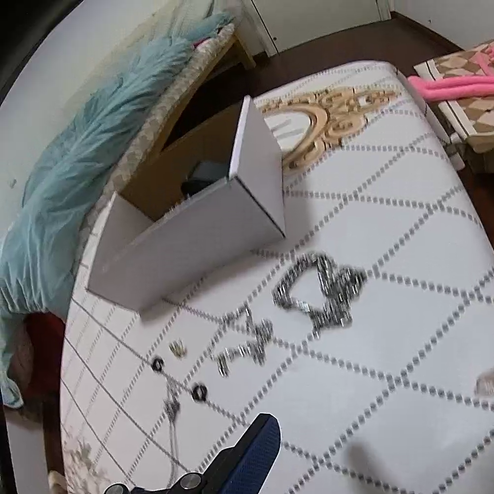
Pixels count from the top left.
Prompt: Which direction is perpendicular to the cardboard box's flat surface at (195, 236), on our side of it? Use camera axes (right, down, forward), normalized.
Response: (0.04, 0.79, -0.61)

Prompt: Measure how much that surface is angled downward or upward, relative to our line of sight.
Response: Downward by 50 deg.

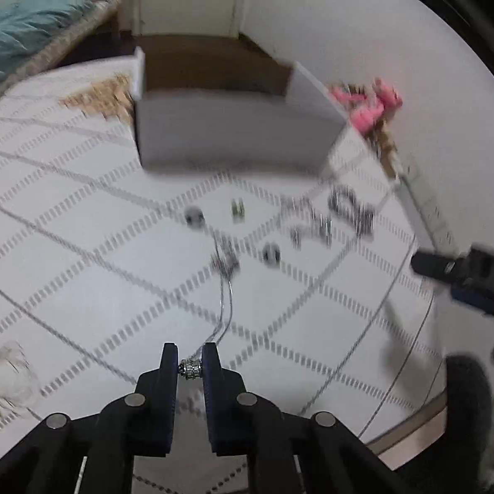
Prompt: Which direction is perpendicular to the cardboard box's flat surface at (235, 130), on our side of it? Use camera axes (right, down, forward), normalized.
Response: (0.19, 0.90, -0.40)

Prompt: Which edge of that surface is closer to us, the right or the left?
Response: The left edge.

